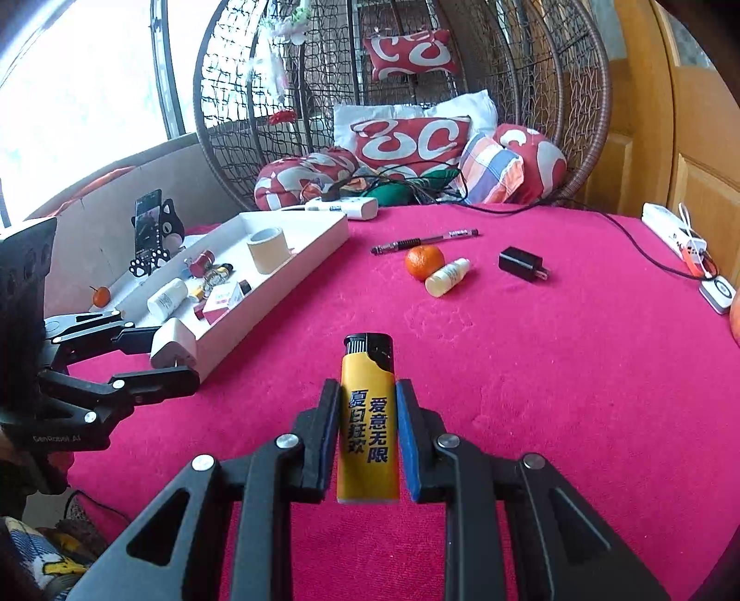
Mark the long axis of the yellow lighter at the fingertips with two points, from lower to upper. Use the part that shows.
column 367, row 503 and column 368, row 332

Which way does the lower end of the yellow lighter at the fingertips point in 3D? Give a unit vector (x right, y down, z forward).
(0.00, 0.75, -0.66)

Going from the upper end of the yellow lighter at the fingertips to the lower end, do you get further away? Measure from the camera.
no

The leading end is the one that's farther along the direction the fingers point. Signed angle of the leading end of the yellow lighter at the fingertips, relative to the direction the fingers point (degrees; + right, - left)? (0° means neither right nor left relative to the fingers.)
1

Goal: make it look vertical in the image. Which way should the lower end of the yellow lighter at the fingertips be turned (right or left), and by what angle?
0°

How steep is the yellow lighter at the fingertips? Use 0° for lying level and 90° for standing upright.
11°

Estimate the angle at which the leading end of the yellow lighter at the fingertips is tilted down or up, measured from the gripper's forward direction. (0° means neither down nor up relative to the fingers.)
up by 36°

